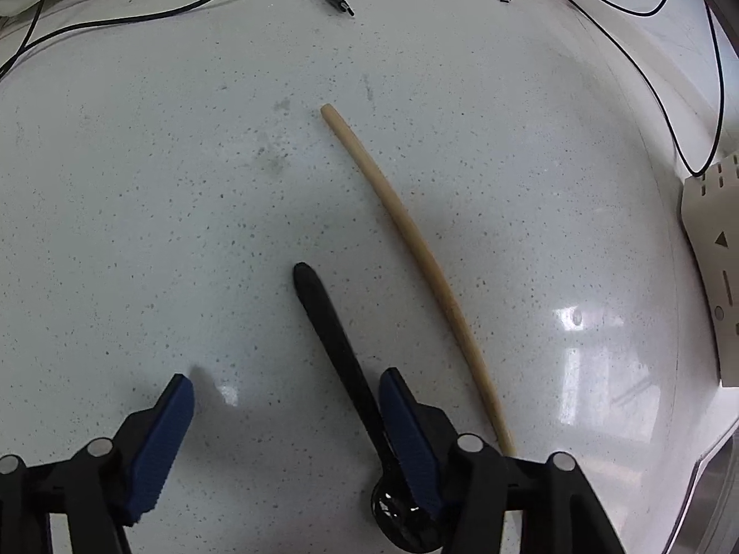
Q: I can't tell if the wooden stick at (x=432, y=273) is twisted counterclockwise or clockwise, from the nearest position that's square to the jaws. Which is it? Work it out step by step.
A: Ends: upper (x=325, y=104); lower (x=511, y=456)
Axis, lower to upper (right, down, forward): x=-0.48, y=-0.88, z=0.08
Fingers: x=-0.24, y=-0.21, z=0.95
Result: counterclockwise
